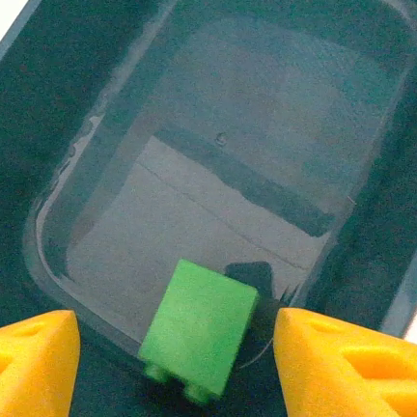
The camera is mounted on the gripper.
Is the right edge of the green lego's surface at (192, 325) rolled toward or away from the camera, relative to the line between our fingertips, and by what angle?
toward the camera by 12°
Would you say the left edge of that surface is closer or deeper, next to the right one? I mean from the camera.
deeper
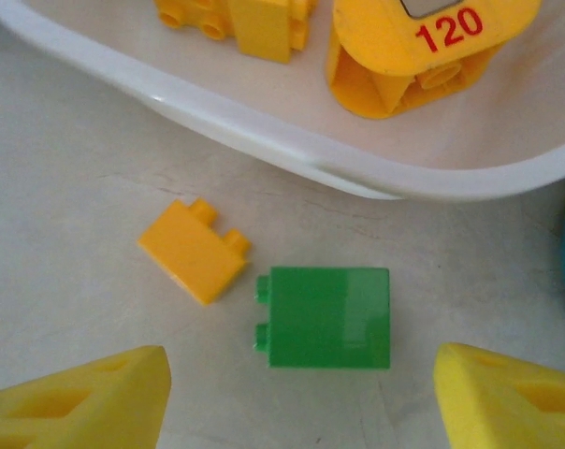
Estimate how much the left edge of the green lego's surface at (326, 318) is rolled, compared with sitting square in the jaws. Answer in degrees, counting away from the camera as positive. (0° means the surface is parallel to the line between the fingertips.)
1
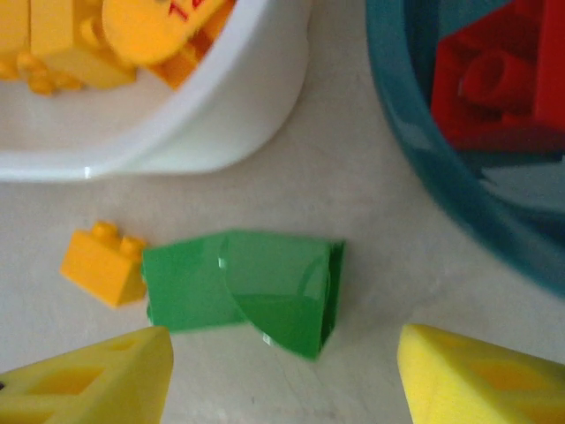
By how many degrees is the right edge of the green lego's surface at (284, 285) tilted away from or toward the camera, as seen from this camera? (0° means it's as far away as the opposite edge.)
toward the camera by 18°
